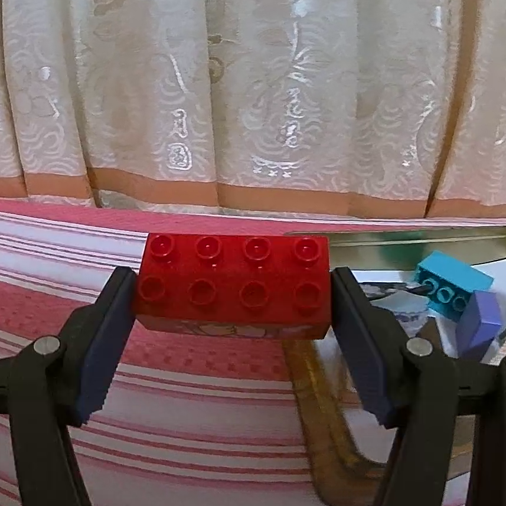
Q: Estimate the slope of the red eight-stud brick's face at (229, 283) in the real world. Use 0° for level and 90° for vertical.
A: 34 deg
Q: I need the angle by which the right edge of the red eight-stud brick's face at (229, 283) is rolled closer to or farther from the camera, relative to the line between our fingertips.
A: Closer by 2 deg
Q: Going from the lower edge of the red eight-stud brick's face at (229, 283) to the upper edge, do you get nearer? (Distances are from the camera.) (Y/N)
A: N
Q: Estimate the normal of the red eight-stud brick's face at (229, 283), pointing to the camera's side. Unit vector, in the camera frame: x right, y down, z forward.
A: [0.02, -0.42, -0.91]
